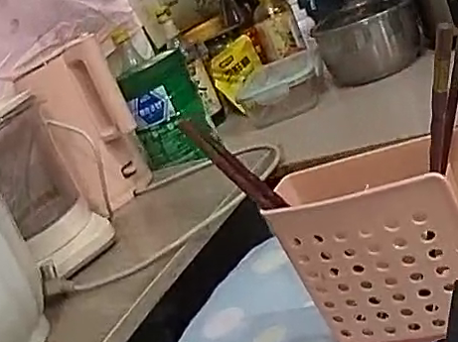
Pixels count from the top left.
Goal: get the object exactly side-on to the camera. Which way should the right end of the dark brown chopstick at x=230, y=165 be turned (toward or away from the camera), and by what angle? turn it 7 deg toward the camera
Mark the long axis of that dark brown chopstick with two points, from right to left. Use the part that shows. x=283, y=212 and x=179, y=118
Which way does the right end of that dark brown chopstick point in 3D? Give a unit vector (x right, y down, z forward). x=0.75, y=0.65, z=0.12
